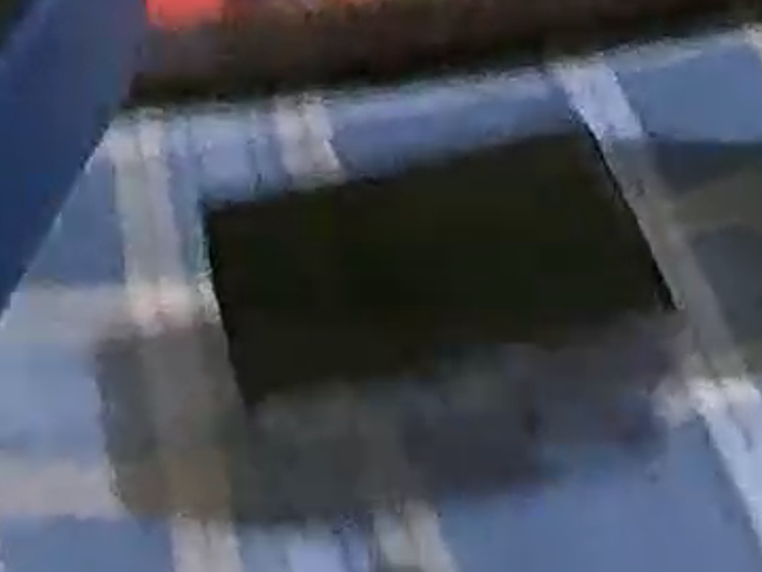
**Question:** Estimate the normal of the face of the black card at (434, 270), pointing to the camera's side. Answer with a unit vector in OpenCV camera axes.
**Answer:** x=-0.07, y=-0.47, z=-0.88

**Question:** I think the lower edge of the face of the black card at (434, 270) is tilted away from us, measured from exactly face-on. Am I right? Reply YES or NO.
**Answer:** NO

